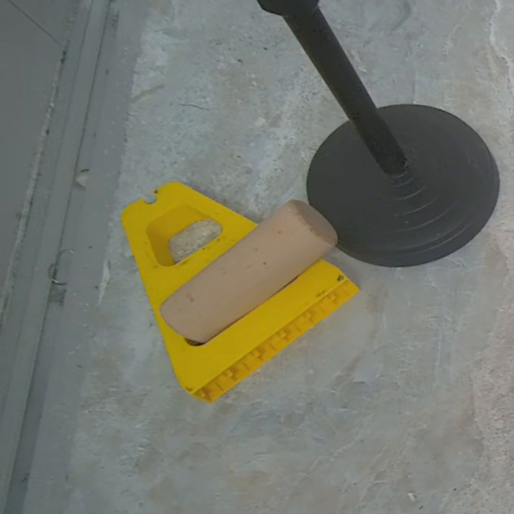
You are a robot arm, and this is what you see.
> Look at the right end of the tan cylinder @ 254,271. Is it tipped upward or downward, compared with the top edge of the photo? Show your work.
Ends: right 324,217; left 175,331
Result: up
